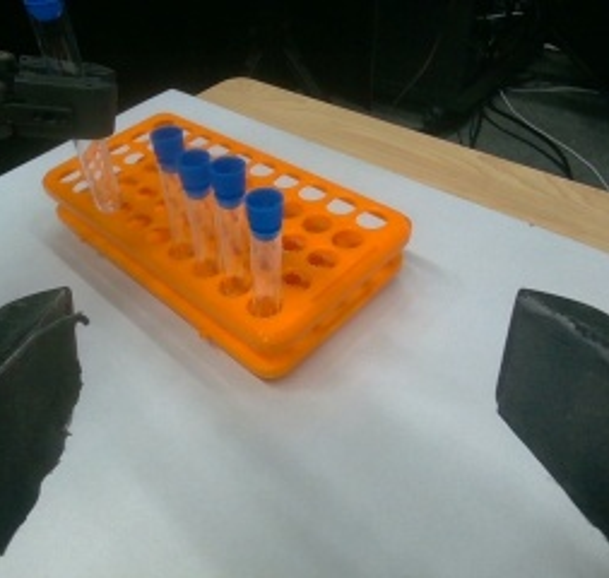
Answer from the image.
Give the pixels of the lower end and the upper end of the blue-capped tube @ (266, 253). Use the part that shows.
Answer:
(267, 316) and (264, 188)
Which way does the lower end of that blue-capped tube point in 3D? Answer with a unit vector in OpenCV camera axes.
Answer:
x=-0.04, y=0.65, z=0.76
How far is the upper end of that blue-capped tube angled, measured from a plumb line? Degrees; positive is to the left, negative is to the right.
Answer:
-3
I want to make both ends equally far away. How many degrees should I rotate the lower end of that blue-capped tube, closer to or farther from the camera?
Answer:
turn it closer to the camera by 46°
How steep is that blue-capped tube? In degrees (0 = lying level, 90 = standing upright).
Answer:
85°
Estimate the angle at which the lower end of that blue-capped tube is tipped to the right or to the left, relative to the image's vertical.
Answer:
to the right by 1°
